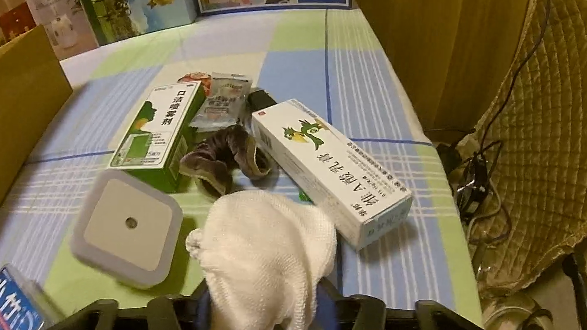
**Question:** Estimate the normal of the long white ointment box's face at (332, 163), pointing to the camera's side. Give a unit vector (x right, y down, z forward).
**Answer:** (-0.09, -0.74, -0.67)

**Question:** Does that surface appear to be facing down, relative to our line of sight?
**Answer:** no

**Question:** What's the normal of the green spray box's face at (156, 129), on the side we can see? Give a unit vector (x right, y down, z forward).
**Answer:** (-0.04, -0.67, -0.74)

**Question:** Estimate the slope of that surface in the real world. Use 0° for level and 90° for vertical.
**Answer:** 2 degrees

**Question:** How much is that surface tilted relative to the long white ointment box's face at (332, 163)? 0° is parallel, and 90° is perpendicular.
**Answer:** 7 degrees

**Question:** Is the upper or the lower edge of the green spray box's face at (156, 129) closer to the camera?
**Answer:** the lower edge

